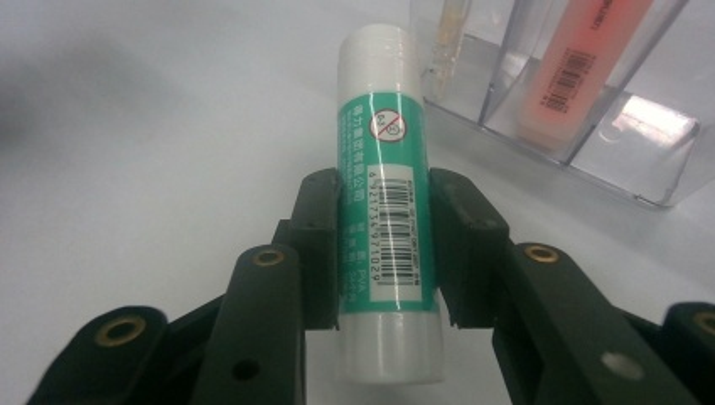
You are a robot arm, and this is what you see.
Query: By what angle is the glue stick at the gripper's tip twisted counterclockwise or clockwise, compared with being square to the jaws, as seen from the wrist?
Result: 1° counterclockwise
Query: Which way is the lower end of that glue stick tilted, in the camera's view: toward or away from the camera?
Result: toward
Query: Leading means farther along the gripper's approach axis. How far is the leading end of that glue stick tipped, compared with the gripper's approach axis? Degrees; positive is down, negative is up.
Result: -54
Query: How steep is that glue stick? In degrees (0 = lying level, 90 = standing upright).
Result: 11°
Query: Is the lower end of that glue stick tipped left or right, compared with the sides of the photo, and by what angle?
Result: 2° right
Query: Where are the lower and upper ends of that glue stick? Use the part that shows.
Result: (388, 383) and (375, 25)
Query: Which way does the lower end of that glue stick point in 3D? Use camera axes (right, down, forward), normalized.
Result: x=0.01, y=0.95, z=-0.31
